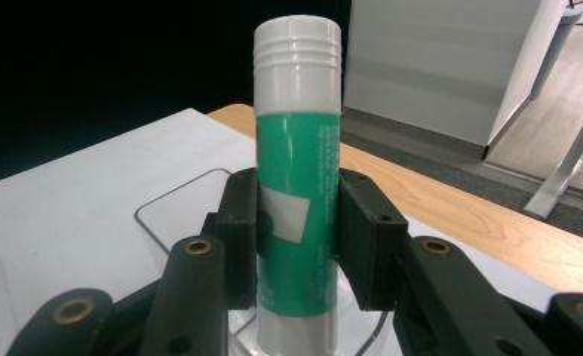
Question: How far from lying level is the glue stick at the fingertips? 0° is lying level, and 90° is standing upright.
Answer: 58 degrees

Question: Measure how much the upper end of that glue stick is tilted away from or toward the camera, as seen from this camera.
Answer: toward by 6 degrees

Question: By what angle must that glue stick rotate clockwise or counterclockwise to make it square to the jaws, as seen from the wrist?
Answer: turn it clockwise by 1 degree

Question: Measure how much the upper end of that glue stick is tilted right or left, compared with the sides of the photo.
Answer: 0 degrees

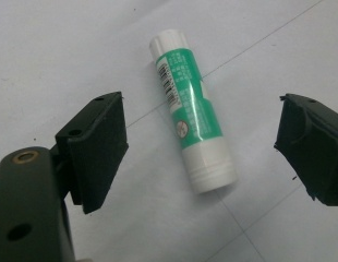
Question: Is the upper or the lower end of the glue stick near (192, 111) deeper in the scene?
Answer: upper

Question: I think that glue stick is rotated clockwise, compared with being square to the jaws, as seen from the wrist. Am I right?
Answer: no

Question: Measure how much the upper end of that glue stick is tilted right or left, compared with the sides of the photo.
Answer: left by 20 degrees

